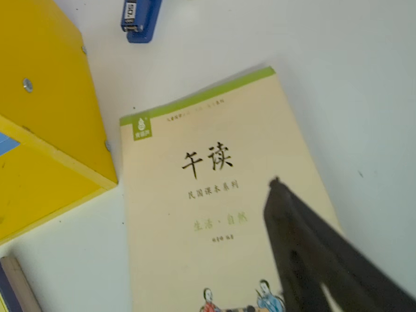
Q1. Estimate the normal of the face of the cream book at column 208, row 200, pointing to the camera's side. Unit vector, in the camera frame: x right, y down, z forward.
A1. (-0.21, -0.25, -0.95)

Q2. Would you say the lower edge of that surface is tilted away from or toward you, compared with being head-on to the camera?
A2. toward

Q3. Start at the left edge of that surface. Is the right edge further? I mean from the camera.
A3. nope

